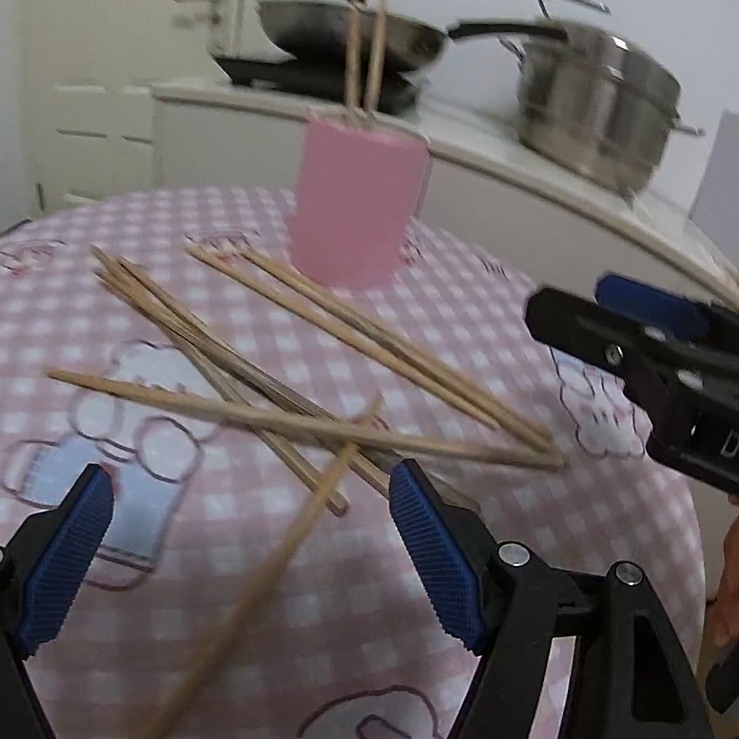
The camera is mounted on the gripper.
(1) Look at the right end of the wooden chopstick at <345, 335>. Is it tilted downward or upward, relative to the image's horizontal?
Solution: Downward.
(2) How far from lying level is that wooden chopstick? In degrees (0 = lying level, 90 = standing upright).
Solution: 0°.
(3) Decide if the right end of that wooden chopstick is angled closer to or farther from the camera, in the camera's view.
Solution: Closer to the camera.
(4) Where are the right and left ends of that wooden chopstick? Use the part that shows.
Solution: <499, 427> and <187, 248>
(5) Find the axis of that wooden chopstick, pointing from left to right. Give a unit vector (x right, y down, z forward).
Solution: x=0.84, y=0.50, z=-0.20
